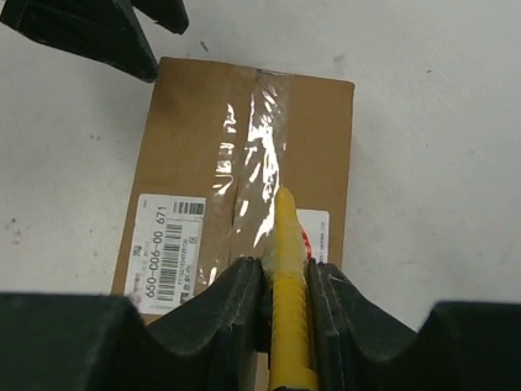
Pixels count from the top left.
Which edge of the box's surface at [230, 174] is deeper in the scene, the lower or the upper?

upper

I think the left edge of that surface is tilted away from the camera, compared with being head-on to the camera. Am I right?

yes

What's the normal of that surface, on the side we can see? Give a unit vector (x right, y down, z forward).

x=-0.09, y=-0.14, z=-0.99

